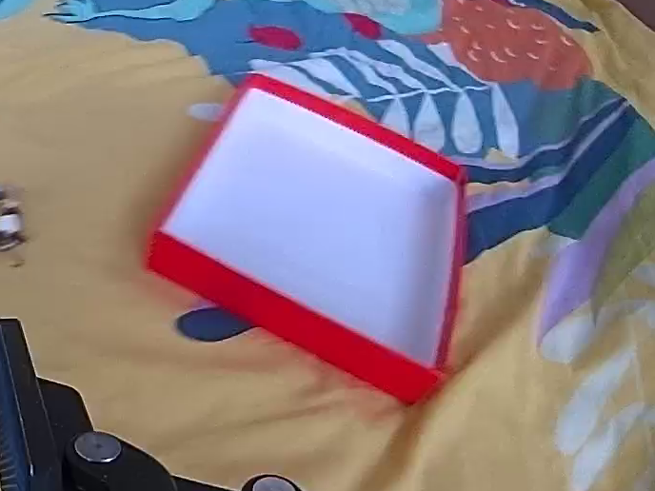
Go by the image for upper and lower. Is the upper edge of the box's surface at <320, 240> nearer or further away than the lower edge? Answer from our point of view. further away
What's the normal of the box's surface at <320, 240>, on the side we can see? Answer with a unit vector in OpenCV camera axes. x=0.34, y=-0.63, z=-0.70
